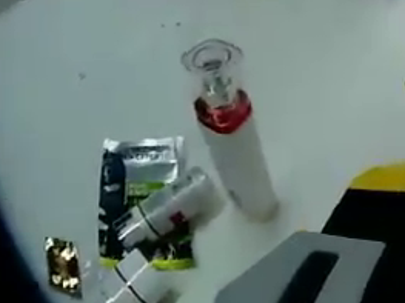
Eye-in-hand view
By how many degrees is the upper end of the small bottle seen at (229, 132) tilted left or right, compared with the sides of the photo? 17 degrees left
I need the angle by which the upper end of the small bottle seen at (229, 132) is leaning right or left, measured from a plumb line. 1 degree left
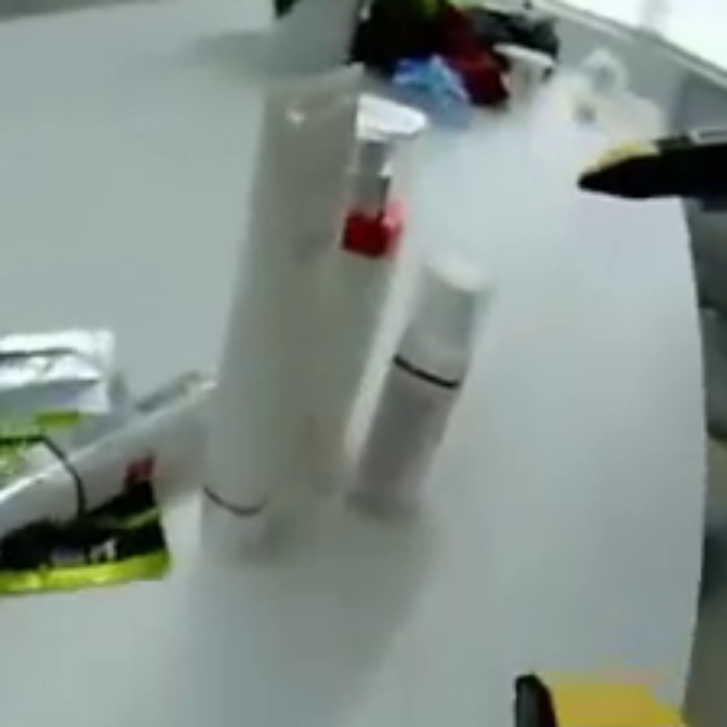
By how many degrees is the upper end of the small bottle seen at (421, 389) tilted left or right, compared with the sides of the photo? 20 degrees right
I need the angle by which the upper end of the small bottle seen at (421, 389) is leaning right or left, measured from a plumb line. 1 degree left
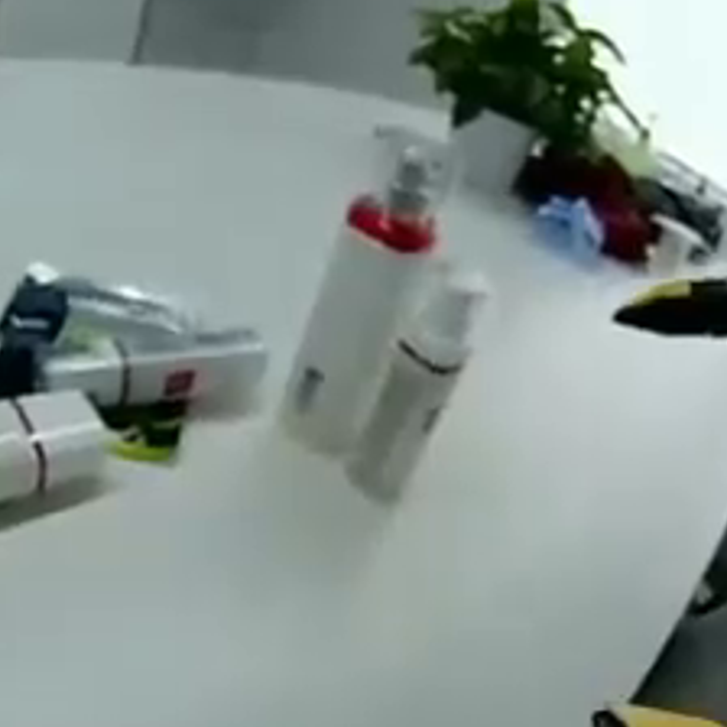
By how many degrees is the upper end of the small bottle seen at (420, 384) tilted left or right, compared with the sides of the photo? 25 degrees right
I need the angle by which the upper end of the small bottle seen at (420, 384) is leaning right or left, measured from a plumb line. 1 degree left
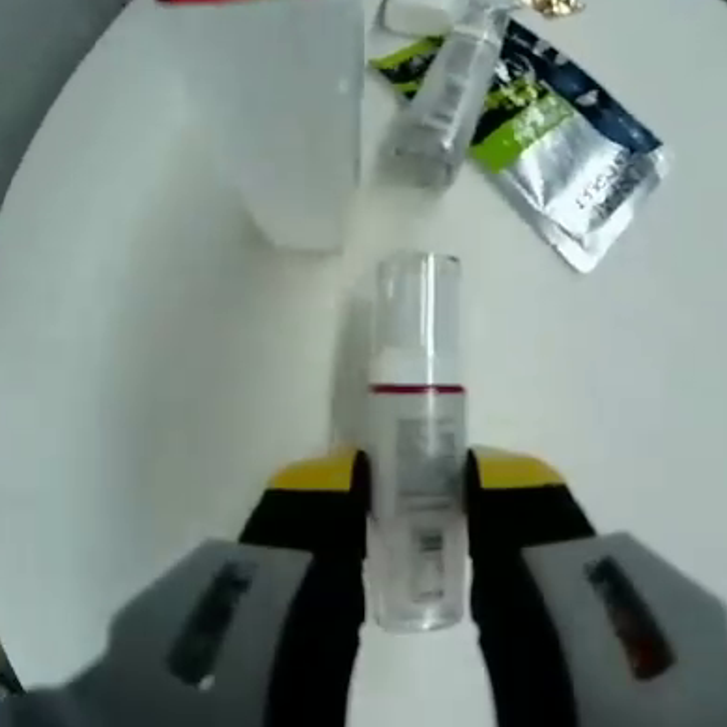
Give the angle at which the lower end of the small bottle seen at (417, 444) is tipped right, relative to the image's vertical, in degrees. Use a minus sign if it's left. 1
